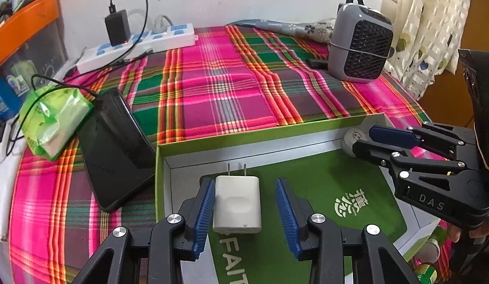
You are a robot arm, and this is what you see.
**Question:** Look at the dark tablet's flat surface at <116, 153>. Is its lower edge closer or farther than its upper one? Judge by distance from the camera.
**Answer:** Closer

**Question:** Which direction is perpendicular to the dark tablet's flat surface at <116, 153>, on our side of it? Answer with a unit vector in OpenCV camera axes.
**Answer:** [0.07, -0.58, -0.81]

